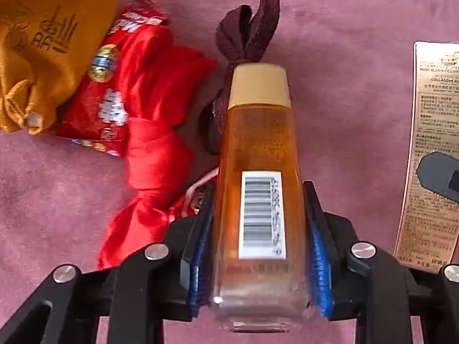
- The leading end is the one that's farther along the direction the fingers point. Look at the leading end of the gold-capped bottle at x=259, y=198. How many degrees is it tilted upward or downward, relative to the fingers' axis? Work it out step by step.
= Ends: upper x=259, y=63; lower x=259, y=331
Axis, lower to upper (right, down, forward): x=0.06, y=-0.81, z=0.59
Fingers: x=0.08, y=-0.43, z=0.90
Result: up by 28°
